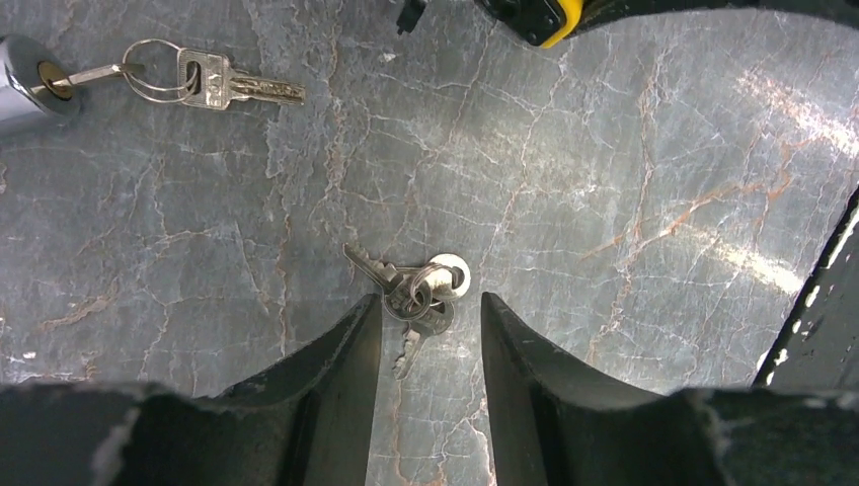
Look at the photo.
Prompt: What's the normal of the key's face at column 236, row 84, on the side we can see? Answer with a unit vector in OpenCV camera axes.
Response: x=0.25, y=0.26, z=-0.93

